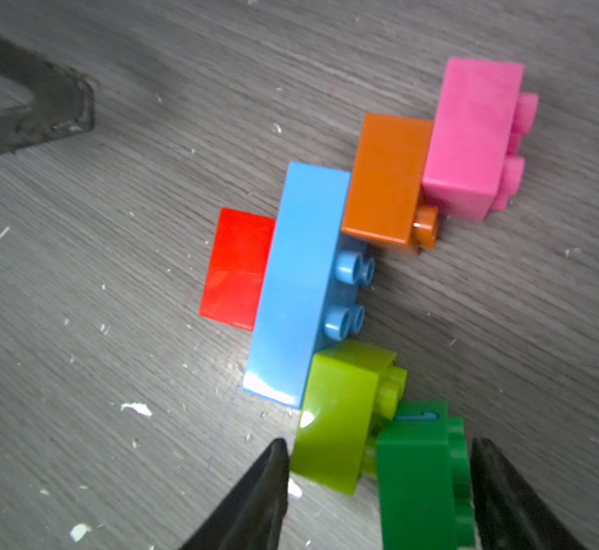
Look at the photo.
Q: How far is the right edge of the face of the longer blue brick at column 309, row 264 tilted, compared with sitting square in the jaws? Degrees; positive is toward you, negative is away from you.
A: 9
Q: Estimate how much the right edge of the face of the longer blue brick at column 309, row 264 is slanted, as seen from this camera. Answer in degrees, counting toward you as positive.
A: 25
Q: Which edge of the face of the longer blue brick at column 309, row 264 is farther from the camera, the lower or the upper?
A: The upper edge
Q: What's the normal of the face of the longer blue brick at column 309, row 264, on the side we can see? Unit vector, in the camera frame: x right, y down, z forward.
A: x=-0.44, y=-0.12, z=-0.89
